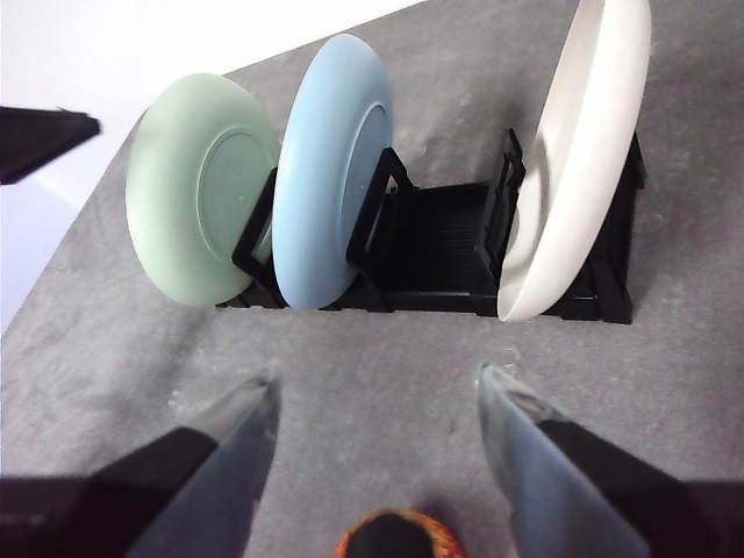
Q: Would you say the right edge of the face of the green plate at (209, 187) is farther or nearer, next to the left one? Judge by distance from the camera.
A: farther
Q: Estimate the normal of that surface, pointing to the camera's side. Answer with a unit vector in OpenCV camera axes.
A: (0.91, 0.15, -0.38)
